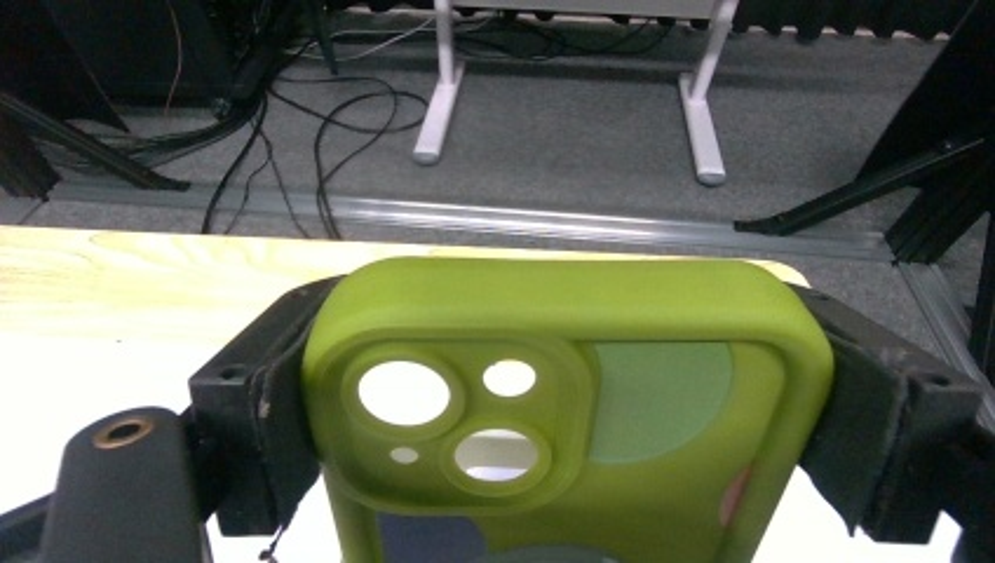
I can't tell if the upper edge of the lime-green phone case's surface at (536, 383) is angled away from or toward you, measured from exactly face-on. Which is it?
toward
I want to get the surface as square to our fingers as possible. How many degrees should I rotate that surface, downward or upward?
turn it up by 8°
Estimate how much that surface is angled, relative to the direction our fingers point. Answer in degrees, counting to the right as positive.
0
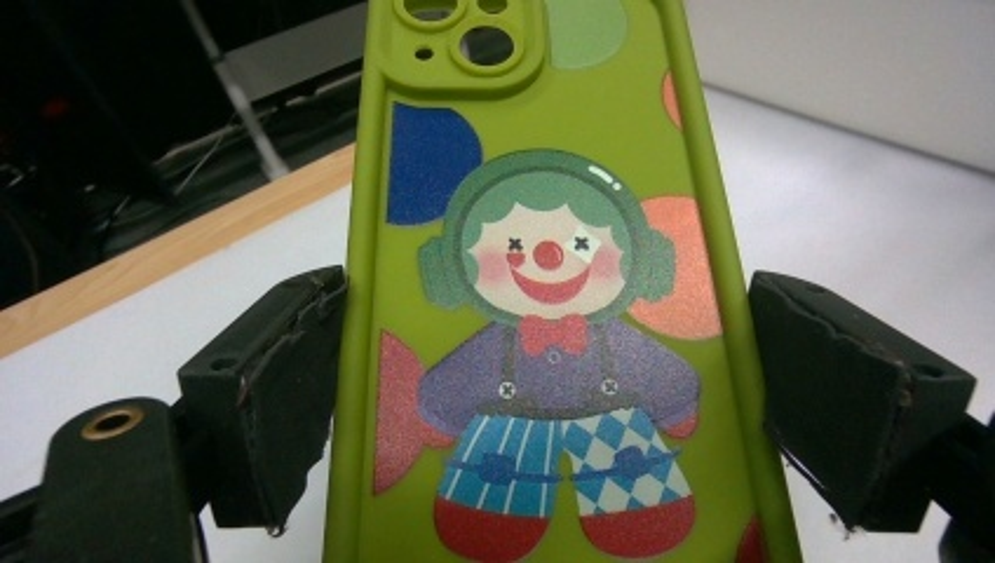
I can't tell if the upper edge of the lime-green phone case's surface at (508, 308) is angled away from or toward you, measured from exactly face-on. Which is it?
away
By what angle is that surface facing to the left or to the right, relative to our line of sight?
right by 2°
